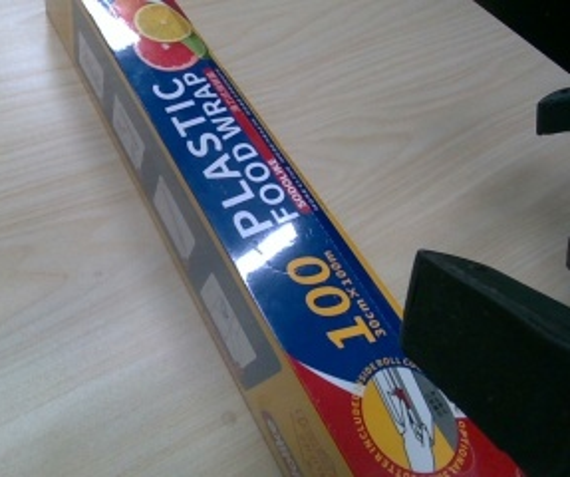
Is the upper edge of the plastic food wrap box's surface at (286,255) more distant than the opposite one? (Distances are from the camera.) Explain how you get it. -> Normal (right, down, forward): (0.32, -0.45, -0.83)
Result: yes
